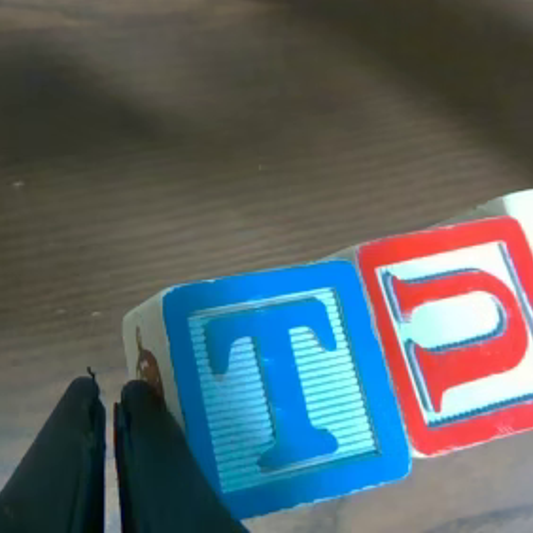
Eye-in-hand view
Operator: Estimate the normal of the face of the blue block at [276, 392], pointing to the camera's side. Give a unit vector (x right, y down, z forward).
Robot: x=0.39, y=-0.15, z=-0.91
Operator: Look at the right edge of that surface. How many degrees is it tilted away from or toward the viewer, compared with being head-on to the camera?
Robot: away by 24 degrees
